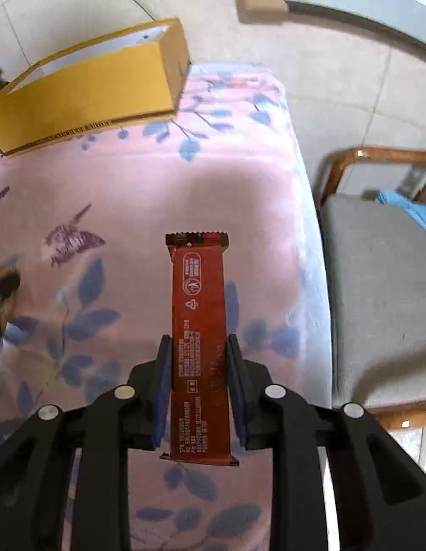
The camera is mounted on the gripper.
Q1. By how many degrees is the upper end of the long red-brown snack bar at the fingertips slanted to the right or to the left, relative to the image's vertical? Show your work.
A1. Ends: upper (x=197, y=231); lower (x=203, y=467)
Result: 1 degree left

